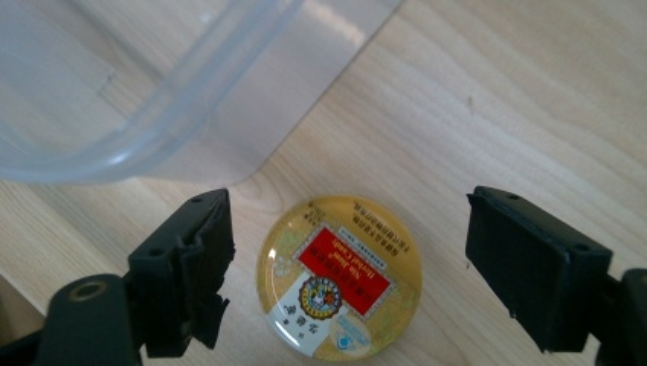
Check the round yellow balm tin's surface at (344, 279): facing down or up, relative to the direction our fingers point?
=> up
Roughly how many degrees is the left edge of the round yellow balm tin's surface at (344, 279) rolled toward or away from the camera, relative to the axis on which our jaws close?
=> 3° away
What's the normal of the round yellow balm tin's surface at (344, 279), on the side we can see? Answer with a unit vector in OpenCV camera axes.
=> x=-0.04, y=-0.10, z=-0.99
